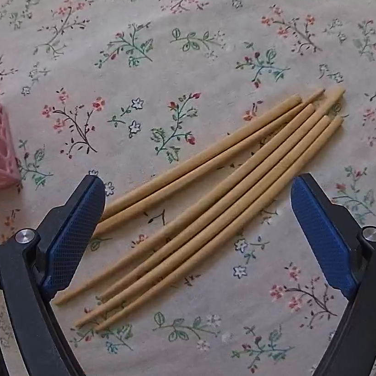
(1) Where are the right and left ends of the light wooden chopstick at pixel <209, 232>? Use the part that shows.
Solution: <328, 118> and <76, 325>
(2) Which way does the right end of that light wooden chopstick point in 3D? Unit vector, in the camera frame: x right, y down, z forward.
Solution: x=0.77, y=-0.64, z=0.05
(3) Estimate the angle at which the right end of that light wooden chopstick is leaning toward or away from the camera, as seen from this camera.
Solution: 1° away from the camera
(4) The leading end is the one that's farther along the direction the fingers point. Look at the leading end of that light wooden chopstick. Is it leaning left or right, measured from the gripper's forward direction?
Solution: right
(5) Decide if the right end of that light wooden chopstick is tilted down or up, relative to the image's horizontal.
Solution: up
